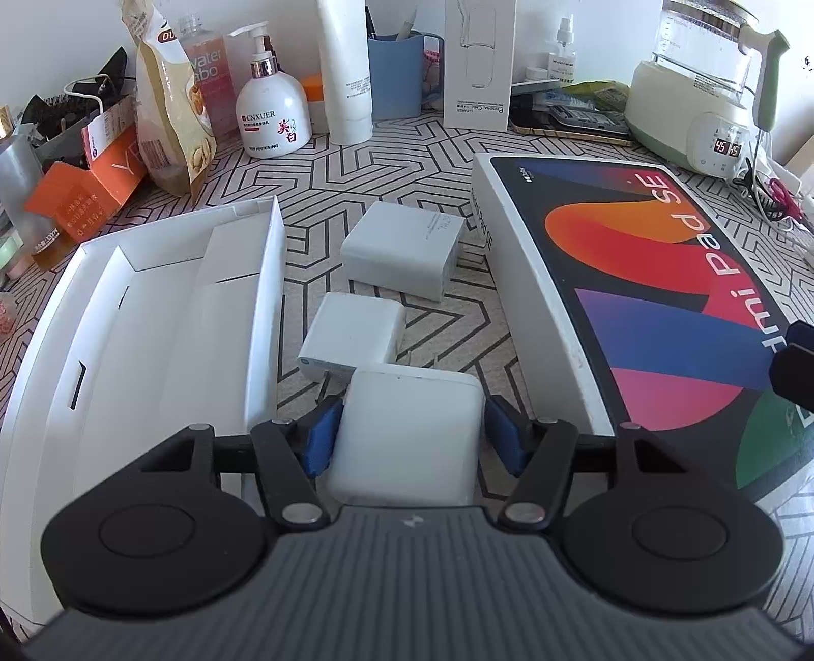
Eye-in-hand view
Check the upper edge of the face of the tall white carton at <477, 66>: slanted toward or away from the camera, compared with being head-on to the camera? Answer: toward
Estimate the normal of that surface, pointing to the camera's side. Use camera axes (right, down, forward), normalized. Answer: x=-0.14, y=0.77, z=-0.62
